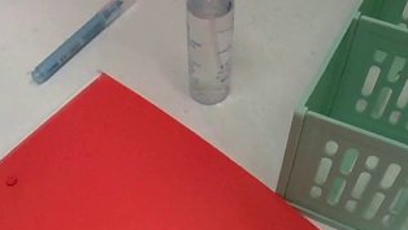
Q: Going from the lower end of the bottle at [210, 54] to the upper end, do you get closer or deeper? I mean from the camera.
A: Closer.
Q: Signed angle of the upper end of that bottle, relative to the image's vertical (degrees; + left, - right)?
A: -1
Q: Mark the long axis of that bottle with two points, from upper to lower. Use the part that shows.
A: [211, 0] and [209, 104]
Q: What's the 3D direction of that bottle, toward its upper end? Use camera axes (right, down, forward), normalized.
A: (0.00, -0.69, -0.72)
